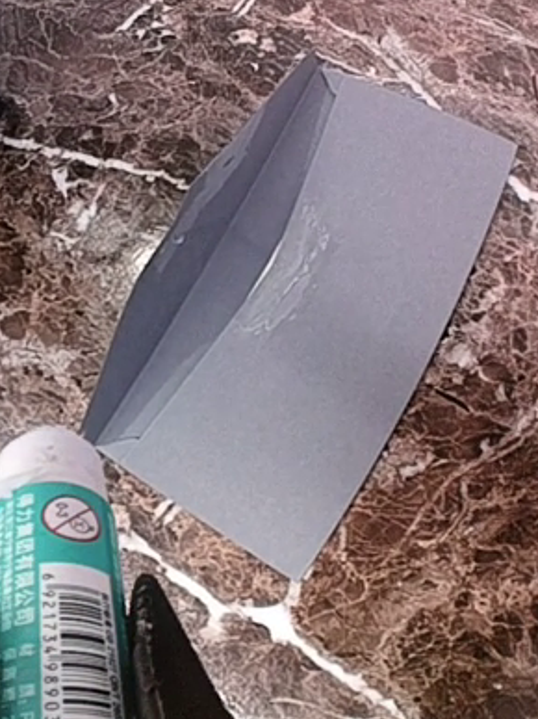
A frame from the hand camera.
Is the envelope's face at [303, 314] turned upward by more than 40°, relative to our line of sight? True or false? False.
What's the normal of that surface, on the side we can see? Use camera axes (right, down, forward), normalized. [-0.10, -0.21, -0.97]
